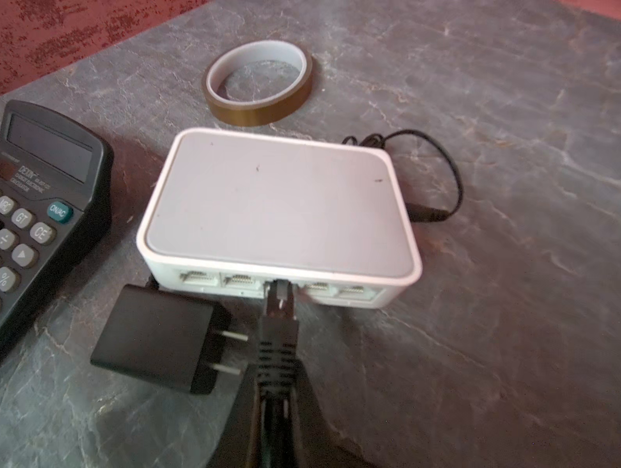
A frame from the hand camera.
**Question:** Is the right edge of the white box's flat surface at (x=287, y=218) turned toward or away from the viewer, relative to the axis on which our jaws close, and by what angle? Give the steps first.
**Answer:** Normal (right, down, forward): (0.19, -0.55, -0.81)
Line between the fingertips: (0.99, -0.01, 0.16)
Result: 3 degrees away from the viewer

